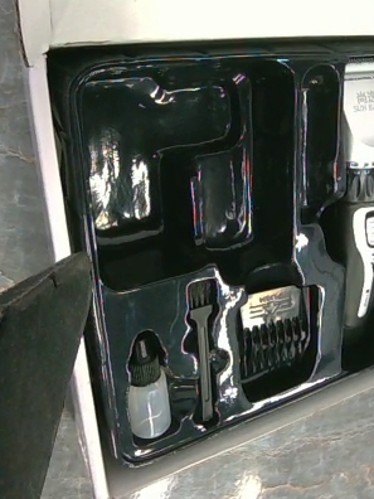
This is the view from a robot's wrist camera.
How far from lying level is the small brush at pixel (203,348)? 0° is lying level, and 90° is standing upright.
1°.
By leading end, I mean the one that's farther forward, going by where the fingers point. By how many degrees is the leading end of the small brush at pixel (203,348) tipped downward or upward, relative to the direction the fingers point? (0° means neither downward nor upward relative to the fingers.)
Upward by 56°.
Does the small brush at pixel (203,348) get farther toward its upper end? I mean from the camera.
No.
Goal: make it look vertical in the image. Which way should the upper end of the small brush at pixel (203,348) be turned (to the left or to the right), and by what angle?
Turn it to the right by 4°.
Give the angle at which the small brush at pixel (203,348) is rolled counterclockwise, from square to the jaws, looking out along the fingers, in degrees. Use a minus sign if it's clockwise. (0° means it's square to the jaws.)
2
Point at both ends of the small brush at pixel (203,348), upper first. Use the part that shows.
(199,280) and (208,421)
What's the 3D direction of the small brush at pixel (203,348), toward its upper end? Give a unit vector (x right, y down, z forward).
x=-0.07, y=-0.93, z=-0.37
